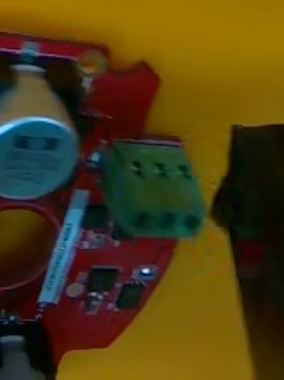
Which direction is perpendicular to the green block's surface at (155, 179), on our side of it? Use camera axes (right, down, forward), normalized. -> x=0.28, y=-0.53, z=-0.80
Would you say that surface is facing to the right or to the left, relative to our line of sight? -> Right
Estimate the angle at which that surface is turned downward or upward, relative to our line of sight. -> Up by 34°
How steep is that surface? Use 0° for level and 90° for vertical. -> 74°
